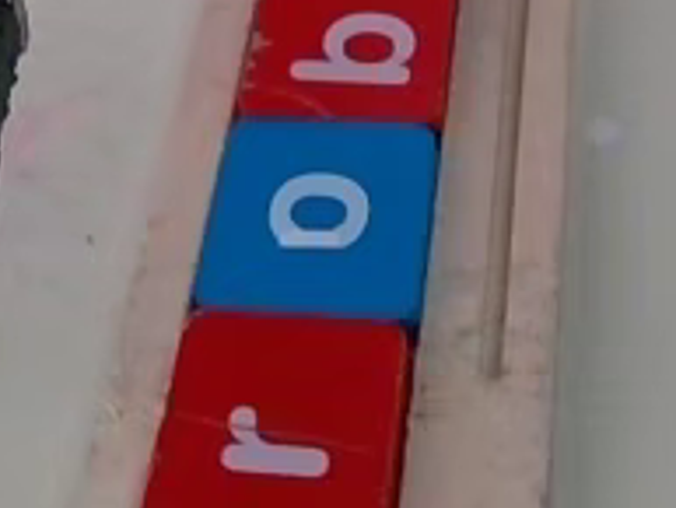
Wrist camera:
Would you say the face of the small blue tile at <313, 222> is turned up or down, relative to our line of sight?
Up.

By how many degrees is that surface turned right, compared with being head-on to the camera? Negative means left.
-9

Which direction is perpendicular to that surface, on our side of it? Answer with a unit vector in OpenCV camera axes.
[-0.13, -0.46, -0.88]

